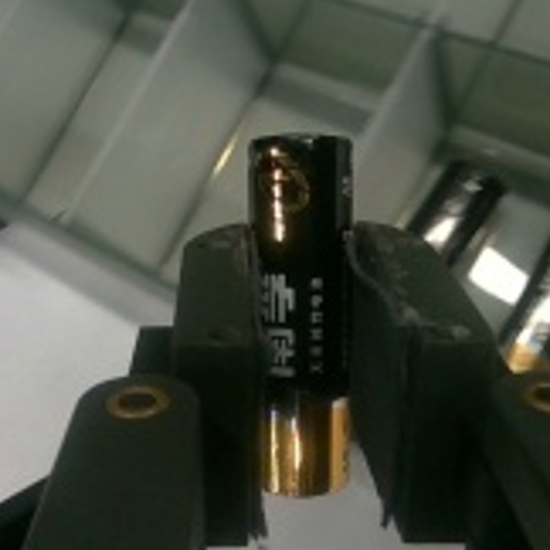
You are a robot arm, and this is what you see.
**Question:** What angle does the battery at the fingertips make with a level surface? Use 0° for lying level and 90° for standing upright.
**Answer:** 20 deg

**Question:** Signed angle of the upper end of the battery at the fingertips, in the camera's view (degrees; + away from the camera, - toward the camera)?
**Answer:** -8

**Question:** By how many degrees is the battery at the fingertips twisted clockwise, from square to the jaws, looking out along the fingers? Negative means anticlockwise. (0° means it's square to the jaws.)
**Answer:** -2

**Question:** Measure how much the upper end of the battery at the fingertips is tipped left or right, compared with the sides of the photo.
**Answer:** left by 1 deg

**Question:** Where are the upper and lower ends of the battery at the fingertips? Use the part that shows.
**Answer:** x=302, y=133 and x=306, y=497

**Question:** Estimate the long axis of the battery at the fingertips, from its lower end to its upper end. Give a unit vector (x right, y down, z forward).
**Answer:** (-0.02, -1.00, -0.08)

